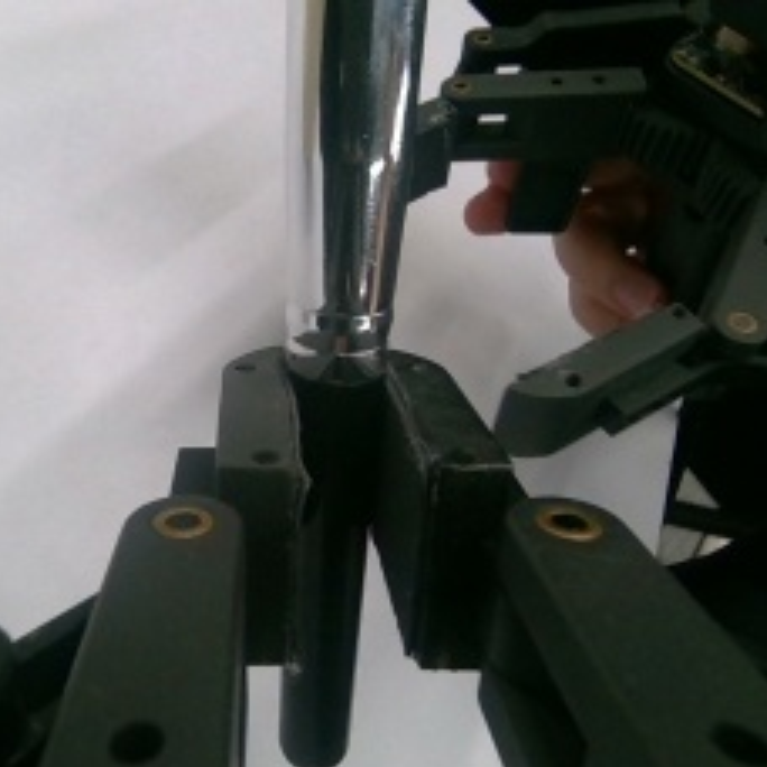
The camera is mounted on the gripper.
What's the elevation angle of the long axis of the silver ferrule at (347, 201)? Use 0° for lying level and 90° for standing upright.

45°.

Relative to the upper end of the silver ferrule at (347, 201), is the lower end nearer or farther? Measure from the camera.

Farther.

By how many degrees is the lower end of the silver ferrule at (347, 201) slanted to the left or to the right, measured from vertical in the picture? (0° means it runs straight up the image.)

Left by 2°.

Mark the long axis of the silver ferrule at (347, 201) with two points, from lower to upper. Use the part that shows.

(340, 379) and (355, 0)

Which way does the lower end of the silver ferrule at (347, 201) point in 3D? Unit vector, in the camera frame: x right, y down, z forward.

x=-0.06, y=0.89, z=0.45

